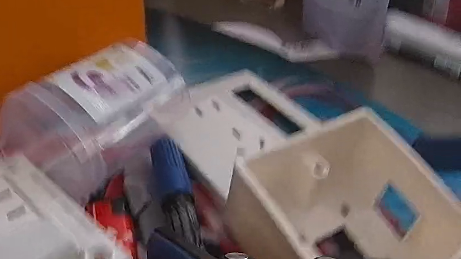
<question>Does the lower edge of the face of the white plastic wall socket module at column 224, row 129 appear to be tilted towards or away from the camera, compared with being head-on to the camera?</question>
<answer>towards the camera</answer>
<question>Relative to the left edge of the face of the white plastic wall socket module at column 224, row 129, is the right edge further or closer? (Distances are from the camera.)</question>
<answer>further</answer>
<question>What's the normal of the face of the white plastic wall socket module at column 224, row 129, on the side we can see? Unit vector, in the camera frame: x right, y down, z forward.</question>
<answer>(0.12, -0.80, -0.59)</answer>
